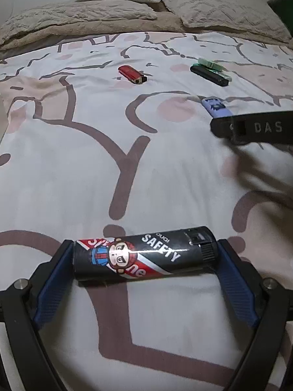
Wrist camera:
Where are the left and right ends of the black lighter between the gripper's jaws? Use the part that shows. [73, 263] and [216, 244]
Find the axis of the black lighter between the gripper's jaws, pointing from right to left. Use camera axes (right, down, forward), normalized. (-0.99, 0.12, -0.06)
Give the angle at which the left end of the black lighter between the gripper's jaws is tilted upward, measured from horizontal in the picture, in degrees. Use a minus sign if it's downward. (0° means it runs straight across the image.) -7
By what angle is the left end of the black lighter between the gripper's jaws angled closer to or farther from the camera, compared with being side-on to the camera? closer by 1 degree
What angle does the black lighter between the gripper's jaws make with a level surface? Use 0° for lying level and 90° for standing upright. 0 degrees
